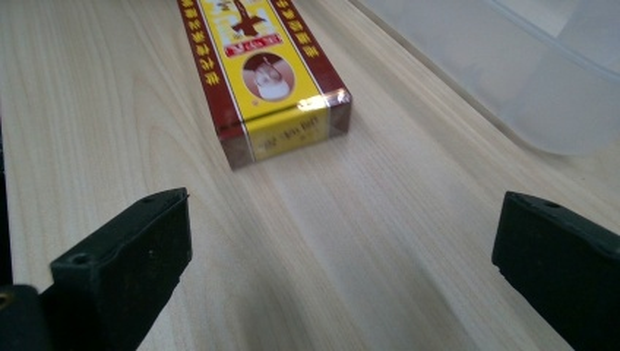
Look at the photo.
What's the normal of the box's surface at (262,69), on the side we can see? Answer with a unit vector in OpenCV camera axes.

[0.01, -0.44, -0.90]

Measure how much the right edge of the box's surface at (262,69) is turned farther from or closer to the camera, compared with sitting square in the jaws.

0°.

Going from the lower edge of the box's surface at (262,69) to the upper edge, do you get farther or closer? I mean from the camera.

Farther.

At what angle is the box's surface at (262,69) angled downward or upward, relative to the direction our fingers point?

44° up.

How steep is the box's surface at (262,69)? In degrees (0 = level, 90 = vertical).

5°.

